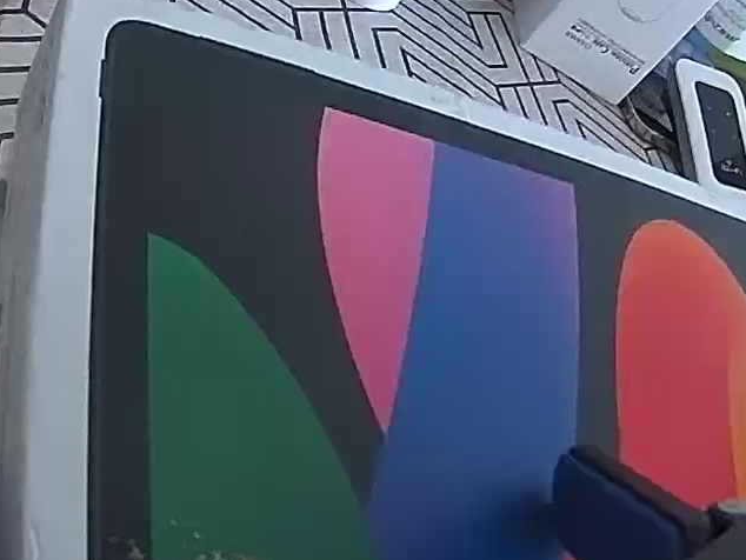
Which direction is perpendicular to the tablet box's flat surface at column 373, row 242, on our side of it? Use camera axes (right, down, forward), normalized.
x=0.50, y=-0.41, z=-0.77
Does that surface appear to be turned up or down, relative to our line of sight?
Up
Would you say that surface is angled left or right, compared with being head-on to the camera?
Right
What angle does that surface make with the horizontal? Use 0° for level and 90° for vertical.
11°
